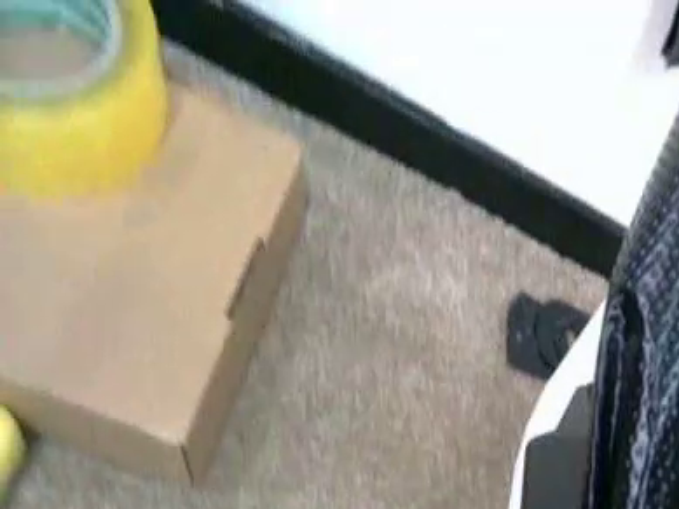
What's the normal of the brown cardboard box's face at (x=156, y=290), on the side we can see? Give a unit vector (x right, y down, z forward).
(0.13, -0.56, -0.82)

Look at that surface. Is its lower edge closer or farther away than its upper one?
Closer.

